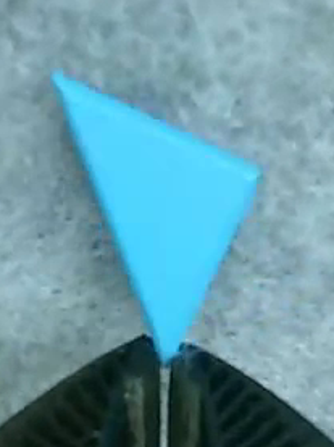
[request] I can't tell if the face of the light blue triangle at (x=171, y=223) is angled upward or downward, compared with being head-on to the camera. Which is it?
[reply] Down
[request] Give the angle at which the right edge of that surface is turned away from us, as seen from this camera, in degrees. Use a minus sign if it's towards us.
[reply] -4
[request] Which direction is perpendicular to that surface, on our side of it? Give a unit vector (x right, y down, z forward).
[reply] (-0.06, 0.36, -0.93)
